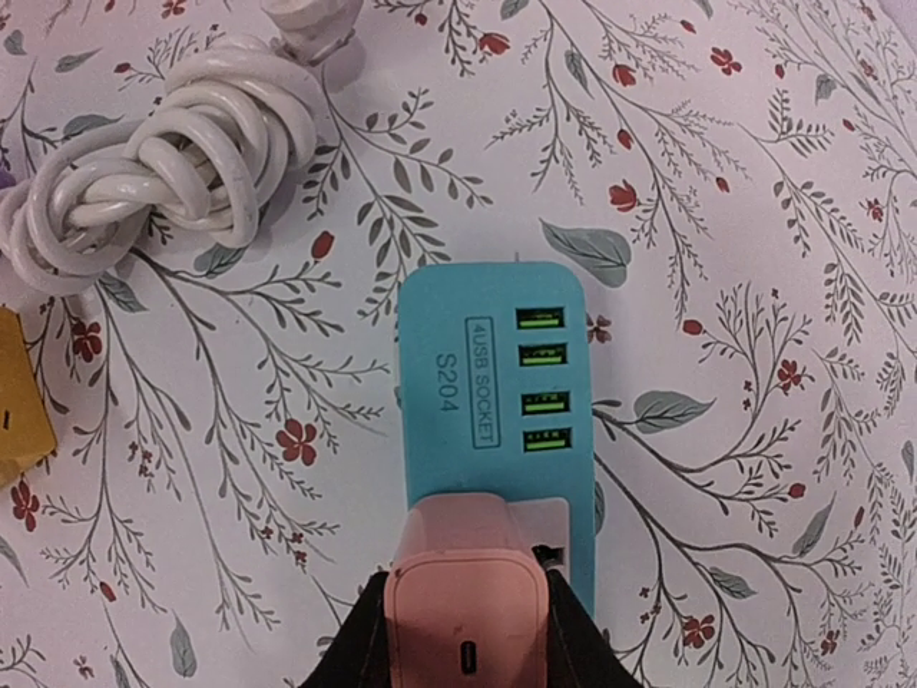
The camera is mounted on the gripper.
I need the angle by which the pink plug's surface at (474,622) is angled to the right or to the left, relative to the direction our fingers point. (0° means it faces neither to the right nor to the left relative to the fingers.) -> to the right by 3°
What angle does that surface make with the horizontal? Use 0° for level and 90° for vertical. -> 3°
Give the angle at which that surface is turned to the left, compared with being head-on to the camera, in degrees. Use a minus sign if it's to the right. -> -4
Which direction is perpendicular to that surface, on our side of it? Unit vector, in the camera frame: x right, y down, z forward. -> (0.04, -0.09, -1.00)
